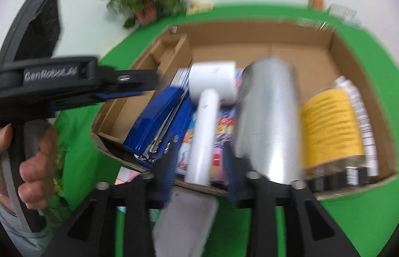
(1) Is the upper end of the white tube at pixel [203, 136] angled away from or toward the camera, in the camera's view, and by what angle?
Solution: 20° away.
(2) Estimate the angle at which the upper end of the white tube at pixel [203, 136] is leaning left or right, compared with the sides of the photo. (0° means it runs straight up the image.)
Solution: 9° right.
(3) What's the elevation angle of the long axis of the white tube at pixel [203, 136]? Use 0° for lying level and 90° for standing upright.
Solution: 8°.
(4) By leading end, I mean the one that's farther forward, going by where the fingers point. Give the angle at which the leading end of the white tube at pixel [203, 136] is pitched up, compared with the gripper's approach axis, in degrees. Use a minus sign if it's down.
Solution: 46
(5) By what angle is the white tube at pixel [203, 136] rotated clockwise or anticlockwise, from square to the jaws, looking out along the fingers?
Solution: 12° clockwise.
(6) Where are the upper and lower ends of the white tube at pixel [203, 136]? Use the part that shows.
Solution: [211, 88] and [196, 184]
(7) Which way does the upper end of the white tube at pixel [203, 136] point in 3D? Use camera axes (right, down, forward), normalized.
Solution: [0.16, -0.92, 0.35]
